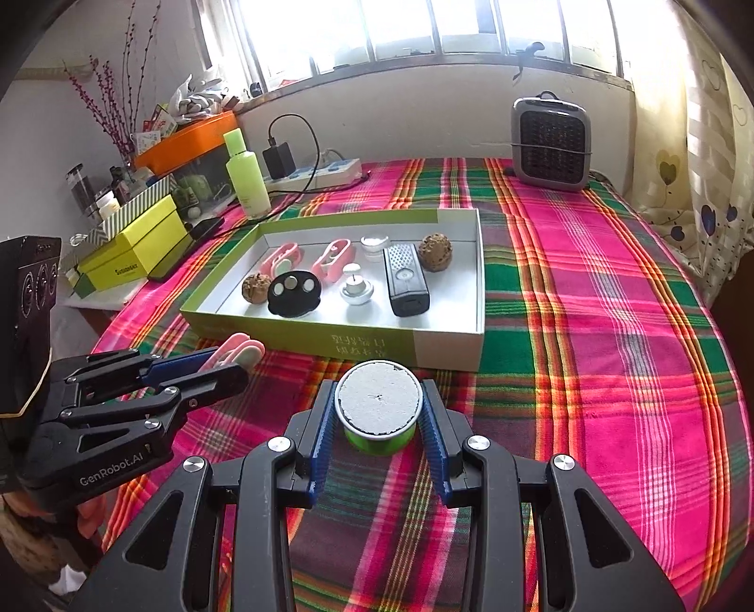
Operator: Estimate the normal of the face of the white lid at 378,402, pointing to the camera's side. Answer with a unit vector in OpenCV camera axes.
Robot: x=-0.05, y=-0.66, z=-0.75
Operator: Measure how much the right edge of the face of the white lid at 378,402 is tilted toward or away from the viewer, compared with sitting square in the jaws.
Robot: 4 degrees toward the viewer
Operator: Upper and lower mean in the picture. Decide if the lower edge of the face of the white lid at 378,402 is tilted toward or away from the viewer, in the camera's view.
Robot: toward the viewer
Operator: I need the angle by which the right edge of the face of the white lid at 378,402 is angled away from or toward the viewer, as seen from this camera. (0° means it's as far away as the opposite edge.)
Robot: 3 degrees toward the viewer
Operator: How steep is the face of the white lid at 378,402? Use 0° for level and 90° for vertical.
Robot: 9 degrees
